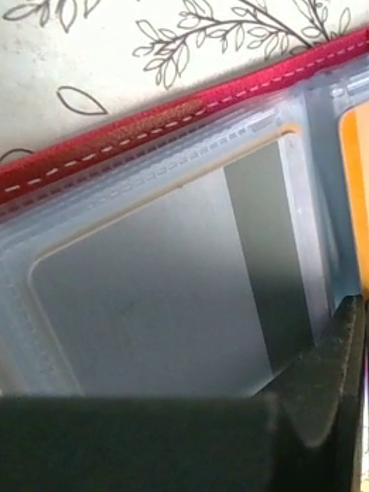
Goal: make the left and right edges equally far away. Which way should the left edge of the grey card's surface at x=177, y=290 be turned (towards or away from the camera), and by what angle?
Turn it away from the camera by 33 deg.

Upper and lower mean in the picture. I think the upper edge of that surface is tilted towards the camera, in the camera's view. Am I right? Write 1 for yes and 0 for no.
1

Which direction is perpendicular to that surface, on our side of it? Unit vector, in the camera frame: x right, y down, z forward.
(0.52, 0.29, -0.81)

